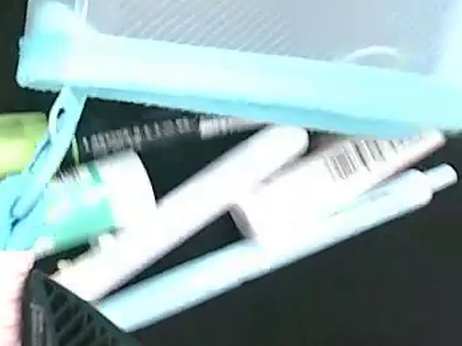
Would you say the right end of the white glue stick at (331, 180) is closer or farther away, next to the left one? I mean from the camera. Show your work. Ends: right (439, 131); left (236, 223)
Axis, left to right (right, down, forward): (0.86, -0.40, 0.31)
Result: farther away
